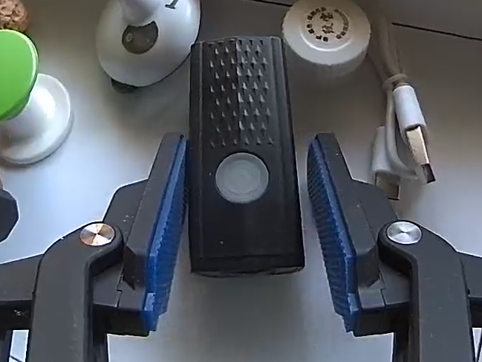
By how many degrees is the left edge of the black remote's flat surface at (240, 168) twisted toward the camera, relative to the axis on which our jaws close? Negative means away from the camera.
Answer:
-2
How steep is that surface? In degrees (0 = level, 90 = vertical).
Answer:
2°
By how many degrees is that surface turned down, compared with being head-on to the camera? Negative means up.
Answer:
-19
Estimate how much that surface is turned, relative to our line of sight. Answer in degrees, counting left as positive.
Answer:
2
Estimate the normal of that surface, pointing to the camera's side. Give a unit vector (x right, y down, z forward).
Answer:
(-0.03, -0.30, -0.95)
